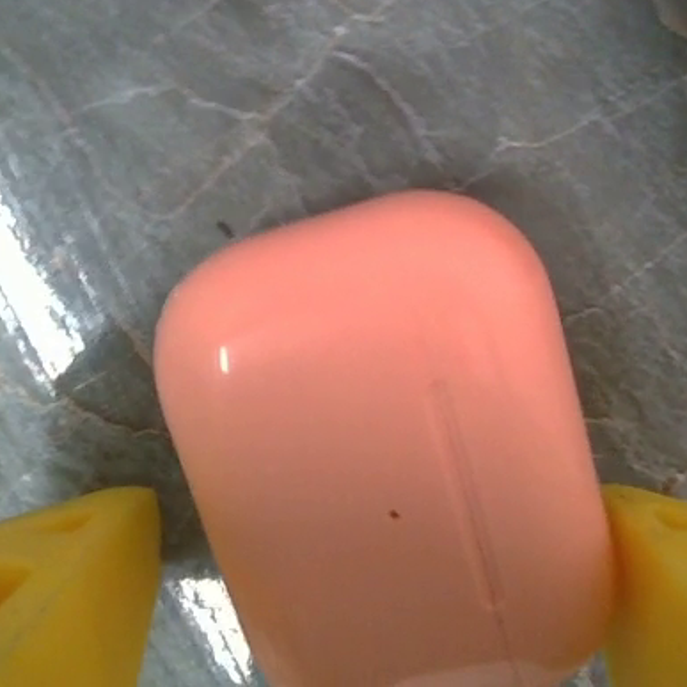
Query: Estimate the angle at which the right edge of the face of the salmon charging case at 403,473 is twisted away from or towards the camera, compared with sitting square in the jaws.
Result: away by 1 deg
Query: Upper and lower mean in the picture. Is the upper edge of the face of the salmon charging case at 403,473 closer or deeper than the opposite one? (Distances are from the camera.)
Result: closer
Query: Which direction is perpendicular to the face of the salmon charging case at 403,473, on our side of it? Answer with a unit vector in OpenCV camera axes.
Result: [-0.02, 0.29, -0.96]
